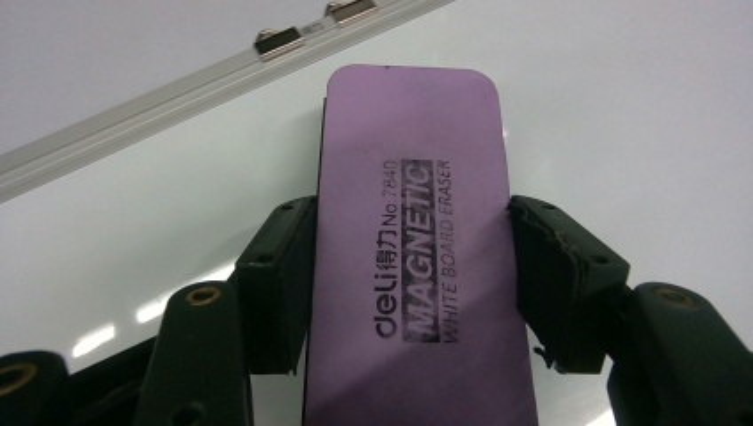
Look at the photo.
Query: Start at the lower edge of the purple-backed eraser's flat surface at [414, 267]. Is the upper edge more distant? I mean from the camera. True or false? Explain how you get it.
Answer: Normal (right, down, forward): [0.05, -0.37, -0.93]
Result: true
